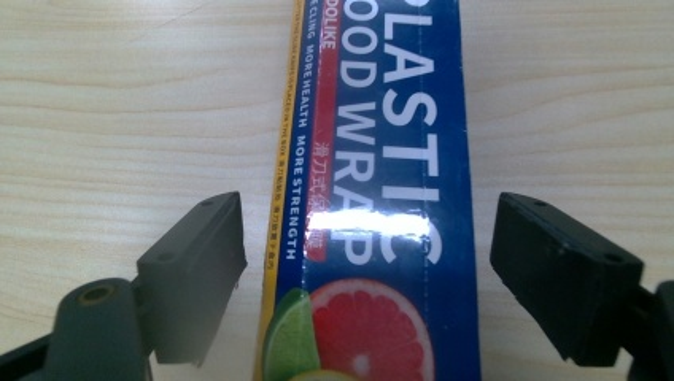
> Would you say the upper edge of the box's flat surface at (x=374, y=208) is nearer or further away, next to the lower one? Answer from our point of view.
further away
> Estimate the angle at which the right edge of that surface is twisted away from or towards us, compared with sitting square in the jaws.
2 degrees towards us
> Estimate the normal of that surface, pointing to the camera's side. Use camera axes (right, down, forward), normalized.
(-0.03, -0.32, -0.95)
